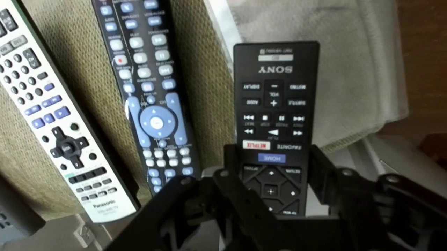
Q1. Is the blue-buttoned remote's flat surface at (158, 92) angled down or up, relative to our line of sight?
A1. down

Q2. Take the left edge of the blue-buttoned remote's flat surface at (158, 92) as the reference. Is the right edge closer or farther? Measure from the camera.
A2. closer

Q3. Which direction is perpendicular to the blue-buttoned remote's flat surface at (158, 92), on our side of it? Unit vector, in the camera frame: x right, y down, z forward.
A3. x=-0.10, y=0.41, z=-0.91

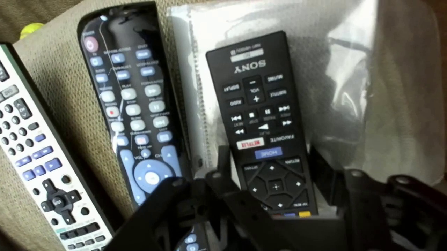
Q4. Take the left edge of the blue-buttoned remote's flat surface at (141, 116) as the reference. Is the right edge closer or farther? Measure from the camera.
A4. closer

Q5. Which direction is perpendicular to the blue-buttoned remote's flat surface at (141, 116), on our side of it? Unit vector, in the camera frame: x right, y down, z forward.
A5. x=-0.10, y=0.32, z=-0.94

